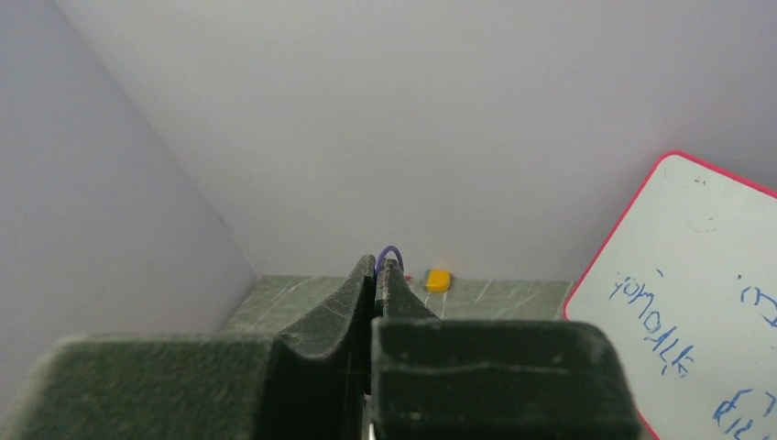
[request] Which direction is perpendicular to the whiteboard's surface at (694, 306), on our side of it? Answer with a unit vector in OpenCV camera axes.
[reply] x=-0.94, y=-0.20, z=-0.28
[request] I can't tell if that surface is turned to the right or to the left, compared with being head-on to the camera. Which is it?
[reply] left
